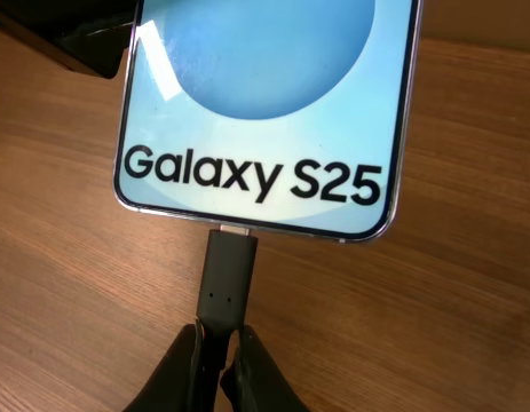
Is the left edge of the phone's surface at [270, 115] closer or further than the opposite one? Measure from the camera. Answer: further
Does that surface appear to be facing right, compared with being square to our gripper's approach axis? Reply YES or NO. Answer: NO
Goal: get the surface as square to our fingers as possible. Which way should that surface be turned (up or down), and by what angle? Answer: turn it 28° down
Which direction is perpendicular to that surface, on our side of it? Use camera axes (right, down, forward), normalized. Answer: [-0.17, -0.05, -0.98]
